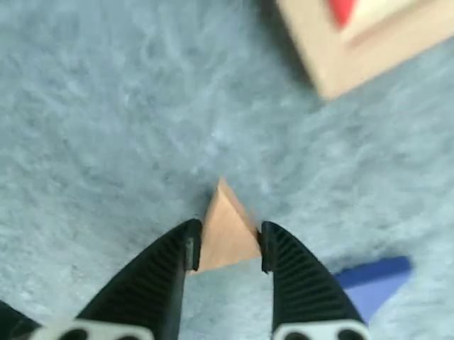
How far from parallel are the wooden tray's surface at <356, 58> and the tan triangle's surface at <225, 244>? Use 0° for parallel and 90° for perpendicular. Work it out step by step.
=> Normal (right, down, forward): [-0.06, 0.56, -0.83]
Other normal: [-0.12, 0.39, -0.91]
Result: 11°
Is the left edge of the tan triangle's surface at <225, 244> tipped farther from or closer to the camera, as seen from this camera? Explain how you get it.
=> Normal (right, down, forward): [-0.12, 0.39, -0.91]
Result: farther
